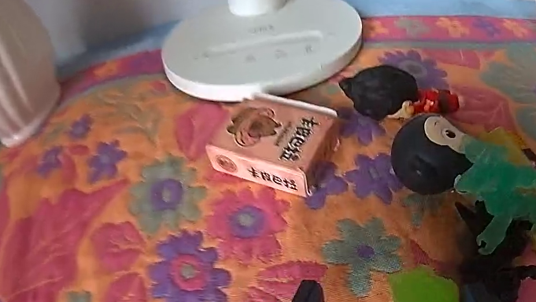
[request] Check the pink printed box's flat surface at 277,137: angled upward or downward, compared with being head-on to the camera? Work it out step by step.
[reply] Normal (right, down, forward): [-0.14, -0.68, -0.72]
Result: Upward.
